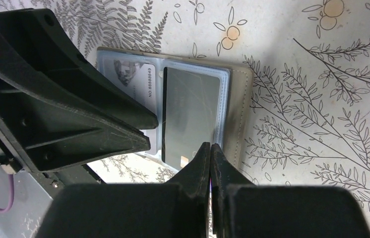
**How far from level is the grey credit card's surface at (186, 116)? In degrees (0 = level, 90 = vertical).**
7°

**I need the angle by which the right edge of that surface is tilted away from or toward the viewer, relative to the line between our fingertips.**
toward by 33°

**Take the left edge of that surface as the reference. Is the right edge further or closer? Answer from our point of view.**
closer

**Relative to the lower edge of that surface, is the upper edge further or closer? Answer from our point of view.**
closer

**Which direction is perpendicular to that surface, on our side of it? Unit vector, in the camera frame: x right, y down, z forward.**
[-0.65, 0.21, -0.73]

